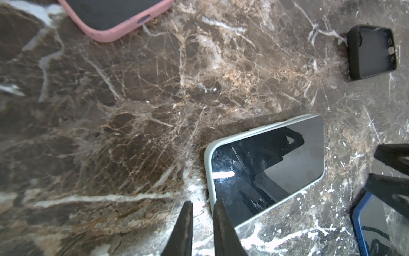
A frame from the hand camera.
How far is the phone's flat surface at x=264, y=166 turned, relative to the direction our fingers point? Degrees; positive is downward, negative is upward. -25
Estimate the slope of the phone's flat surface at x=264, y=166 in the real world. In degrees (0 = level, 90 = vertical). 3 degrees
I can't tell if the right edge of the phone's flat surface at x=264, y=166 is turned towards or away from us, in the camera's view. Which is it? away
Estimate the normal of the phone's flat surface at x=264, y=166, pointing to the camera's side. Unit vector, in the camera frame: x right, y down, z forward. (0.40, 0.03, -0.91)
